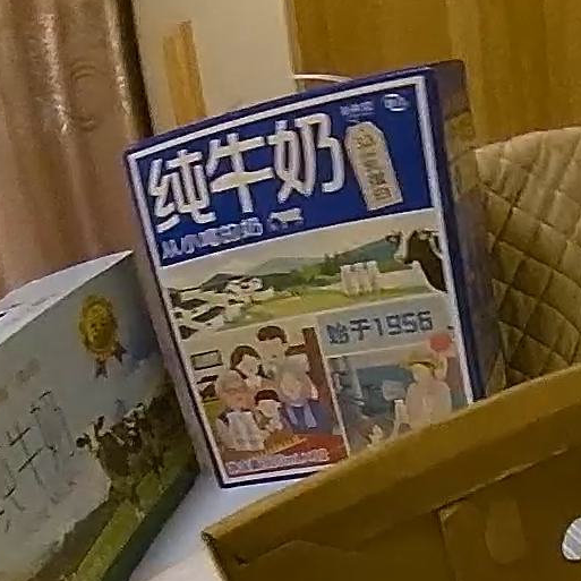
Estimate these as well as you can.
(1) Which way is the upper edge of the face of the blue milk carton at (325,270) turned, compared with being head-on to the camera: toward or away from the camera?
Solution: Toward.
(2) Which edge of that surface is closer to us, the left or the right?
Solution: Right.
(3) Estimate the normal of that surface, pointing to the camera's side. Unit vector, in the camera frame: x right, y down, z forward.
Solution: (-0.35, 0.31, -0.88)
